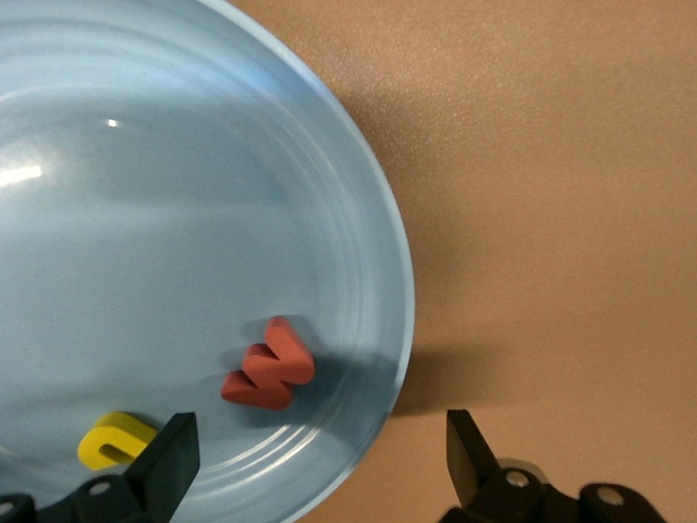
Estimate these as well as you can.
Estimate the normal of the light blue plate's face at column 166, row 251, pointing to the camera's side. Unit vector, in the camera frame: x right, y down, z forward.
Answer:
x=0.05, y=0.30, z=-0.95
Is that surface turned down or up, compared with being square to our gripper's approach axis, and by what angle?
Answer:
11 degrees down.
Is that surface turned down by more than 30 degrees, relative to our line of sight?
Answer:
No.
